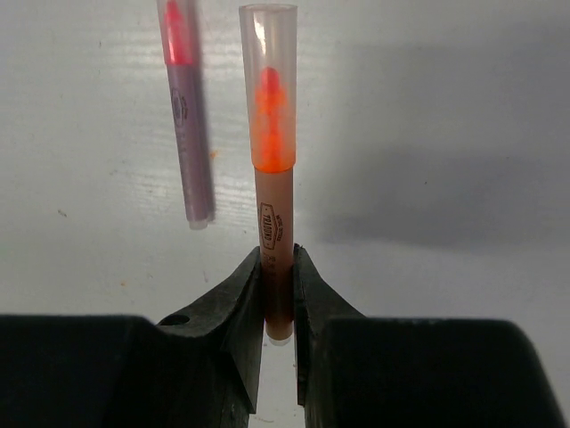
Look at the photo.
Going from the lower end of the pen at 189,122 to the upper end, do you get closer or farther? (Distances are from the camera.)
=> closer
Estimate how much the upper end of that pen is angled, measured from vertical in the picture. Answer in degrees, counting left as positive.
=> 7
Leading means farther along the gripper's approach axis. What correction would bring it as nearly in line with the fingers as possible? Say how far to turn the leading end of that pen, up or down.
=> turn it down by 64 degrees
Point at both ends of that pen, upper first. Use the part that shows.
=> 173,0 and 202,228
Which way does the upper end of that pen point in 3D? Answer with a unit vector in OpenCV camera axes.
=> x=-0.03, y=-0.91, z=-0.41
